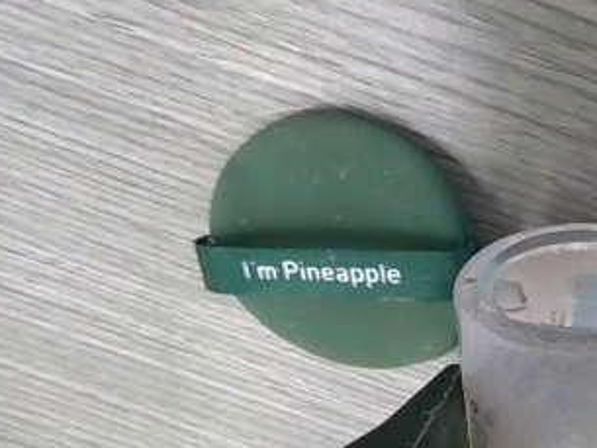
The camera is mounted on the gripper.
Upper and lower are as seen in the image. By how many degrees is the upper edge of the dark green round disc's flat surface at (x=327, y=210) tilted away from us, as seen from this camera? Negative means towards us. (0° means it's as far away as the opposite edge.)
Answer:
-3
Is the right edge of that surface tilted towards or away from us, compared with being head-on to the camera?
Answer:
towards
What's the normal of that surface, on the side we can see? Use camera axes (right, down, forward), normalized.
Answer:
[-0.46, 0.07, -0.89]
